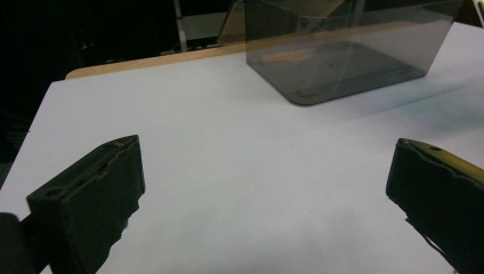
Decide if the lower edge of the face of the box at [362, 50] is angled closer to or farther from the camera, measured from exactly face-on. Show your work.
Normal (right, down, forward): x=0.37, y=0.57, z=-0.73
Result: farther

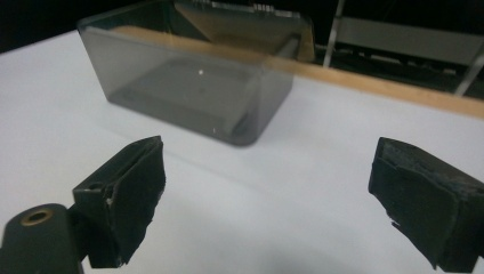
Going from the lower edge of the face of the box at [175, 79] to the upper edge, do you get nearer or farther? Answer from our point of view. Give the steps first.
Normal (right, down, forward): x=-0.44, y=0.58, z=-0.68
Result: nearer

